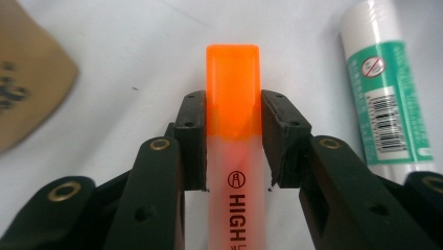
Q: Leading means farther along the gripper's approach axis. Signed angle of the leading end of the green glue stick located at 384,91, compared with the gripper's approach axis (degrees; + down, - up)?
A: -60
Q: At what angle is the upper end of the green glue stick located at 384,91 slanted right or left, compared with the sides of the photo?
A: 13 deg left
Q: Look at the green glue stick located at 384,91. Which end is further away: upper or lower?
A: upper
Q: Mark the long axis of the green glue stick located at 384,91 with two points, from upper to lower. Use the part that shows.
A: 363,1 and 405,182
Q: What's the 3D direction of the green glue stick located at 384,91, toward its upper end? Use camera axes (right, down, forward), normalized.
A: [-0.06, -0.97, 0.22]
